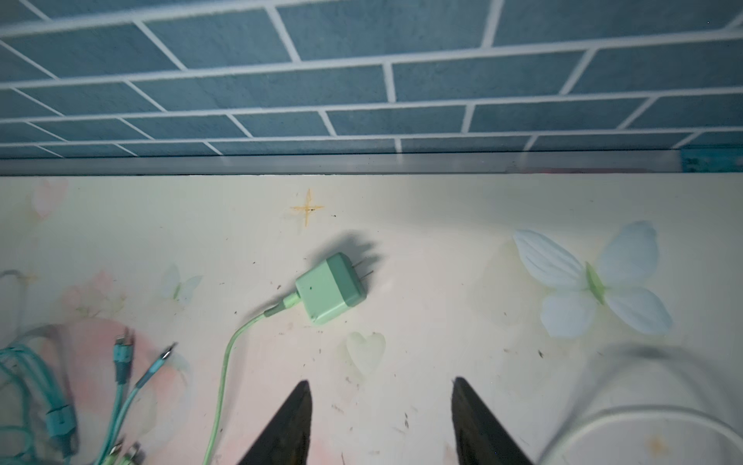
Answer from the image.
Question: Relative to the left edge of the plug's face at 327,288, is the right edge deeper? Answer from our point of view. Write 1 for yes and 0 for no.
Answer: 0

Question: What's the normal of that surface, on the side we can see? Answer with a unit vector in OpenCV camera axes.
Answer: [-0.20, -0.22, -0.96]

